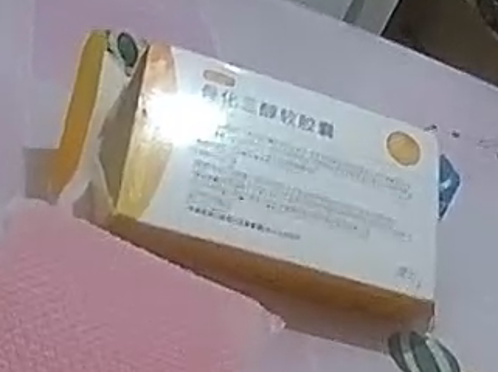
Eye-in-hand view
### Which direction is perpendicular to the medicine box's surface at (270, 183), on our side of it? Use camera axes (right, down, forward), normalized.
(0.37, -0.44, -0.82)

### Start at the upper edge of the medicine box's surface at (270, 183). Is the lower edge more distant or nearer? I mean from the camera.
nearer

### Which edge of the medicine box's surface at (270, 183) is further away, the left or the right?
the right edge

